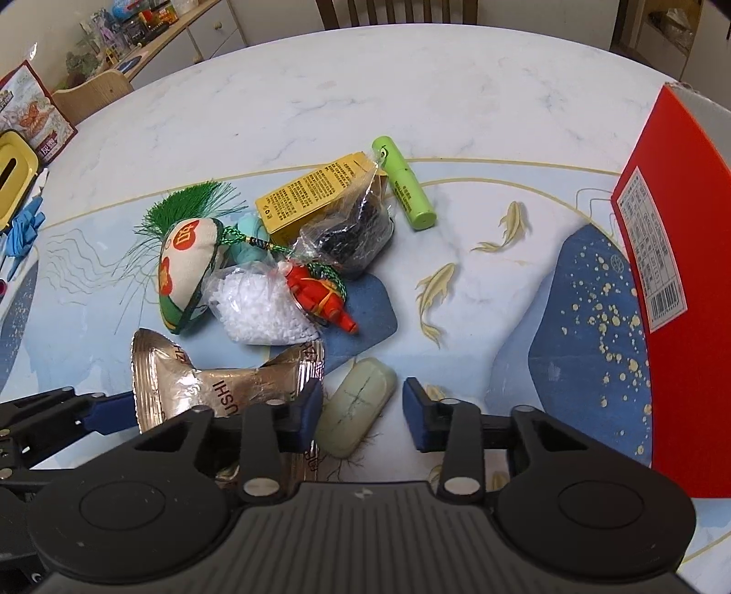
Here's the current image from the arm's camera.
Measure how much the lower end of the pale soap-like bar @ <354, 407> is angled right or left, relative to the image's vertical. Left by 31 degrees.
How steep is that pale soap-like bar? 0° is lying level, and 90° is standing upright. 2 degrees.
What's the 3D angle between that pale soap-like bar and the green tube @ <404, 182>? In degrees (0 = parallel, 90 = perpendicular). 48 degrees.
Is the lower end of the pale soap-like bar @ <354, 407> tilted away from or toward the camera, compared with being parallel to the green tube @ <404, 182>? Away.
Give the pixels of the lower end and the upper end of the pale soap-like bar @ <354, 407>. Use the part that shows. <326, 452> and <381, 362>
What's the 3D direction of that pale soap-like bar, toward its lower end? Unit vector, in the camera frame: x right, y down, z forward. x=-0.51, y=0.82, z=-0.25
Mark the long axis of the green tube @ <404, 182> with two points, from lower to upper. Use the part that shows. <427, 228> and <379, 137>
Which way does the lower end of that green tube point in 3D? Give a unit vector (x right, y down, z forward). x=0.28, y=0.86, z=-0.43
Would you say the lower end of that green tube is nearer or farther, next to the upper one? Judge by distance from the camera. Nearer.
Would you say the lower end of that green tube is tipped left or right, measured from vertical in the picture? Right.
